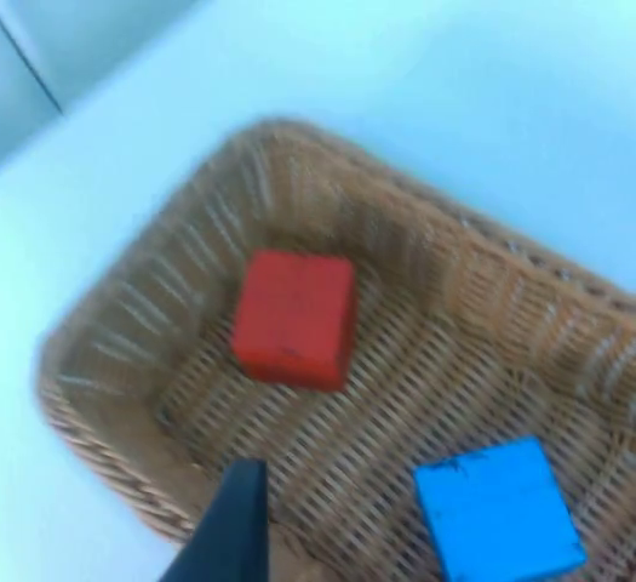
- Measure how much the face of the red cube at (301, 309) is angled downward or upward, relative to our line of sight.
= upward by 19 deg
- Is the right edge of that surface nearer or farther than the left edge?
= nearer
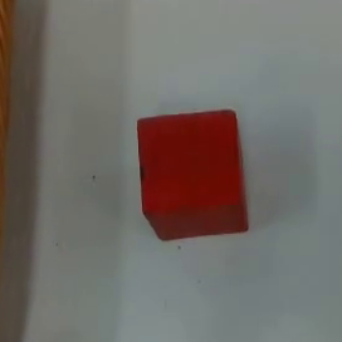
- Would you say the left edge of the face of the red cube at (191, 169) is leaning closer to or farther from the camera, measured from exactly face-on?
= farther from the camera
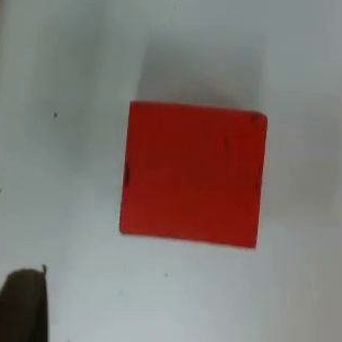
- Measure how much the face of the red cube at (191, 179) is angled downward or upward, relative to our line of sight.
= downward by 3 deg
